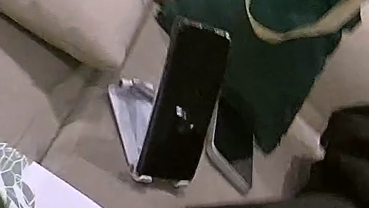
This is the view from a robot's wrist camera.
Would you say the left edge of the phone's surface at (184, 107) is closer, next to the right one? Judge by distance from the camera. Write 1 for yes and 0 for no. 1
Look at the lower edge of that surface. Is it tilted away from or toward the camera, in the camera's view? away
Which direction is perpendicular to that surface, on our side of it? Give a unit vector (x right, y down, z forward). [0.53, 0.30, -0.79]
